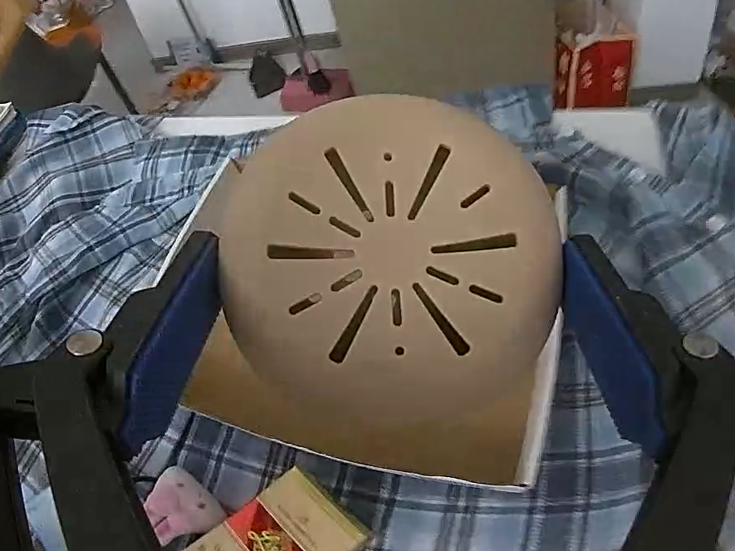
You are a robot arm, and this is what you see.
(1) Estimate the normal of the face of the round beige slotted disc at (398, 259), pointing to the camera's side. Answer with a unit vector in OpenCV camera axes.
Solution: [-0.03, -0.08, -1.00]
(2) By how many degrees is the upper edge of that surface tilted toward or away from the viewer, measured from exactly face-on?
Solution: 6 degrees away
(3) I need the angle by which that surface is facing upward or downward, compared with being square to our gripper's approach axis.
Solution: 39 degrees up
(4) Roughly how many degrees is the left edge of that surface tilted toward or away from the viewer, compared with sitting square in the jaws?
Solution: 0 degrees
